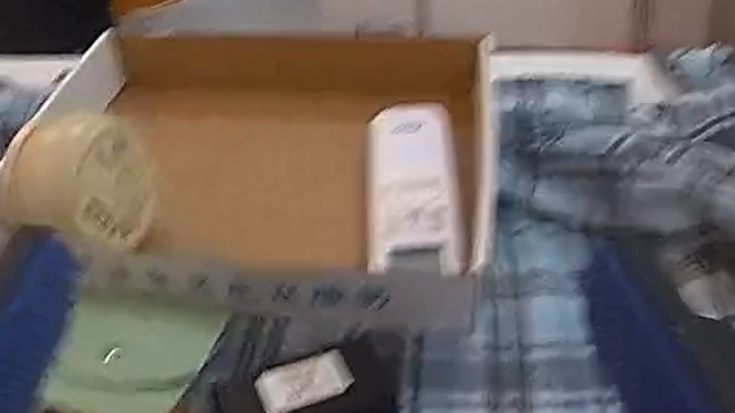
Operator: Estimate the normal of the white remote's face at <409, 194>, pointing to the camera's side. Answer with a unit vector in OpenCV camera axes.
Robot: (-0.08, -0.75, -0.65)
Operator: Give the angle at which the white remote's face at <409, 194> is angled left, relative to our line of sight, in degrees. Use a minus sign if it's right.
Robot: 5
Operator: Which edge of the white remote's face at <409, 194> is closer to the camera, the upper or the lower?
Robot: the lower edge
